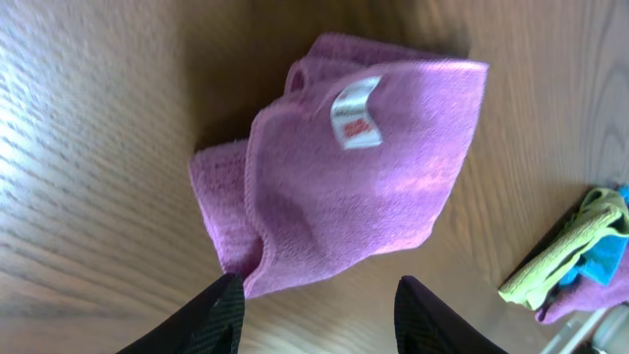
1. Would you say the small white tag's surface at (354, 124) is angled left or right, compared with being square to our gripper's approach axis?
right
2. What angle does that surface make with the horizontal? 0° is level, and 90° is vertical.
2 deg
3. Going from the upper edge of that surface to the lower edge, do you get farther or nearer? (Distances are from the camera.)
farther
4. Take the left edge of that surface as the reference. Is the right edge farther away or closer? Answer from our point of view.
farther away
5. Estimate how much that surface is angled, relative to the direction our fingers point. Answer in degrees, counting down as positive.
1
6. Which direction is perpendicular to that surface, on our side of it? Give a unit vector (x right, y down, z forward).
x=0.47, y=0.40, z=-0.79
